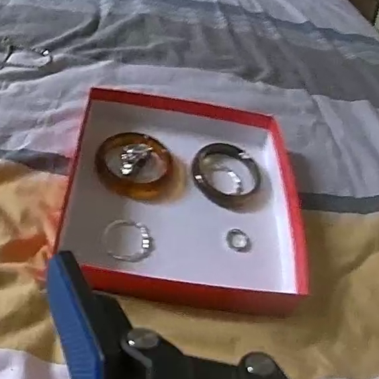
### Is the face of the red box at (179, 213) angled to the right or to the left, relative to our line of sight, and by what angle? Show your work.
Normal (right, down, forward): [0.29, -0.61, -0.74]
Result: right by 20 degrees

